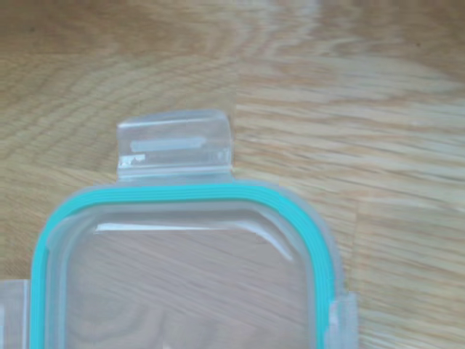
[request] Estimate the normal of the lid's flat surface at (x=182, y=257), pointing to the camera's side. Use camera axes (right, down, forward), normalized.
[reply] (-0.33, -0.09, -0.94)
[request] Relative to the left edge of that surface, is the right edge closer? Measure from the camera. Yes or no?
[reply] yes
